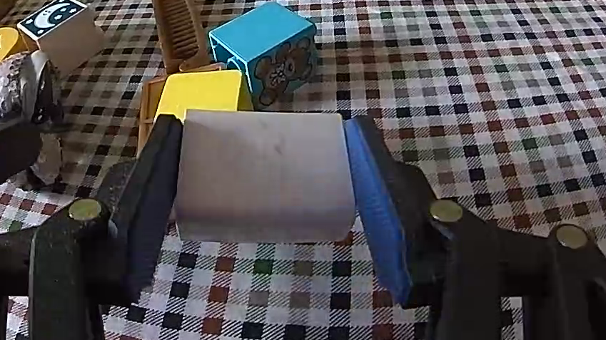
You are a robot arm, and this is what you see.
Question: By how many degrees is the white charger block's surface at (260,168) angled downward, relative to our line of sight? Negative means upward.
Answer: -23

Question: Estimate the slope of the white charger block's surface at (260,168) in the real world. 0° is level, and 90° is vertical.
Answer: 15 degrees

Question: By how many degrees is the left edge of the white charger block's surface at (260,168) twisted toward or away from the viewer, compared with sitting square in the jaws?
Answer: 2 degrees toward

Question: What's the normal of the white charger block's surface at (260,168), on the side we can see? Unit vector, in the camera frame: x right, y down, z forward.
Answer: [0.11, -0.40, -0.91]

